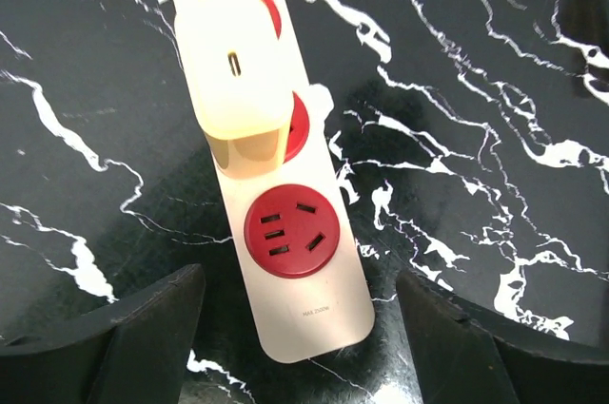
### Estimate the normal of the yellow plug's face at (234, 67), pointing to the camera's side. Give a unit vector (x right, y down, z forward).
[0.12, -0.19, -0.97]

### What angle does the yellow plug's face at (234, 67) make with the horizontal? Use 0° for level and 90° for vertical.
1 degree.

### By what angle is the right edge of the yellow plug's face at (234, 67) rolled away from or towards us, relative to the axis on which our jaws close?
7 degrees away.

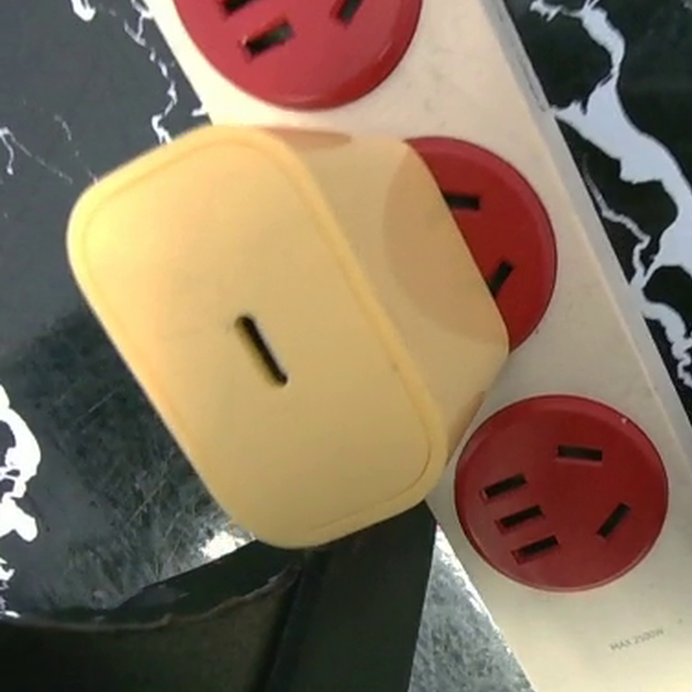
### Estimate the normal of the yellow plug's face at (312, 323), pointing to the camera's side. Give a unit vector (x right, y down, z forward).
[-0.26, 0.27, -0.93]

